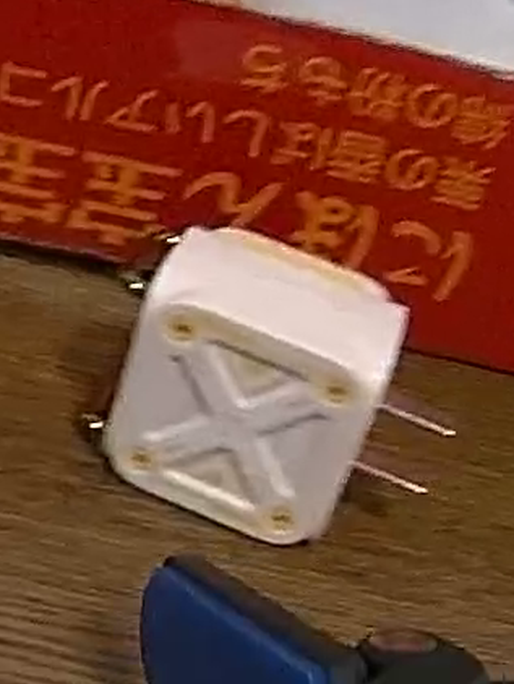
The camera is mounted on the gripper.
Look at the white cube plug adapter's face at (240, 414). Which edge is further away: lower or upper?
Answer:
the lower edge
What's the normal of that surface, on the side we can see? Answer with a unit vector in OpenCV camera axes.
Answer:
x=-0.21, y=0.44, z=-0.87
